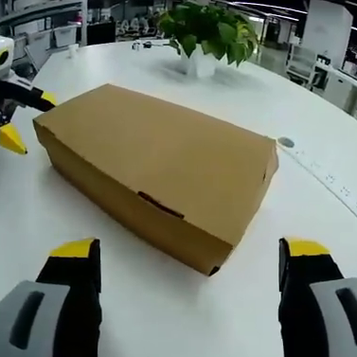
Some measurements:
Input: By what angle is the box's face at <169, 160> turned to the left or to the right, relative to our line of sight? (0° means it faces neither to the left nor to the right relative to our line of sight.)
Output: Right by 2 deg
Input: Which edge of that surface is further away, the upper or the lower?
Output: Upper
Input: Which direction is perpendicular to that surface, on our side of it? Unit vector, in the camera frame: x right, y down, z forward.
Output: x=0.05, y=-0.69, z=-0.72
